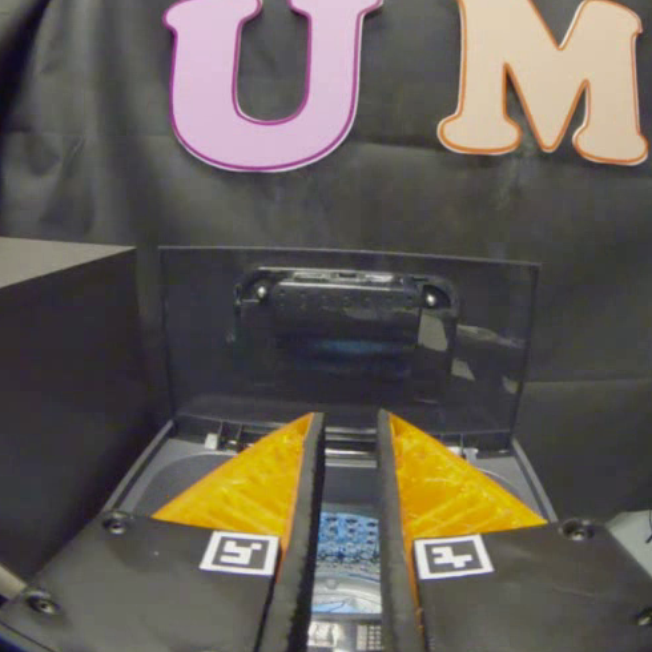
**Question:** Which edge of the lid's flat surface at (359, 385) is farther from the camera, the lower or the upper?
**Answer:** the lower edge

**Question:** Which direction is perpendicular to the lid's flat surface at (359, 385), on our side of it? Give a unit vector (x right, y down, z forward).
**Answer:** x=-0.10, y=0.35, z=-0.93

